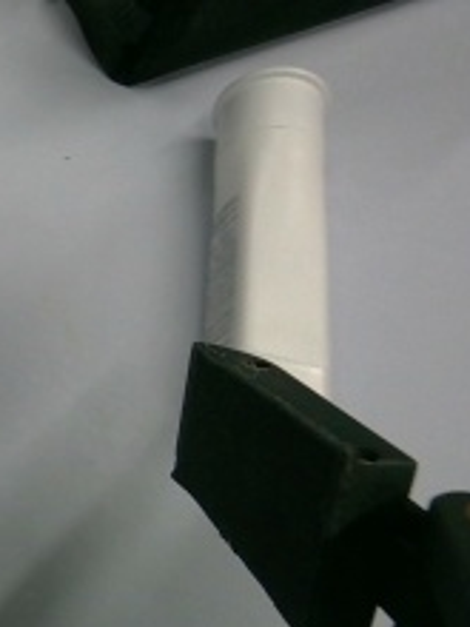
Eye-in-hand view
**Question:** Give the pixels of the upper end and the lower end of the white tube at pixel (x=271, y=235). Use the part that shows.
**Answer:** (x=273, y=68) and (x=269, y=391)

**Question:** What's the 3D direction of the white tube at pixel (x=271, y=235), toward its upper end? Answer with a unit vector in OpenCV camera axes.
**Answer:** x=0.02, y=-0.91, z=0.42

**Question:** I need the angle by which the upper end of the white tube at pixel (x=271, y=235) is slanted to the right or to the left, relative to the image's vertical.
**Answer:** to the right by 1°

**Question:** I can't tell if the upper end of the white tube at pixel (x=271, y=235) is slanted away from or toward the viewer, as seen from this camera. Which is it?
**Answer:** away from the viewer

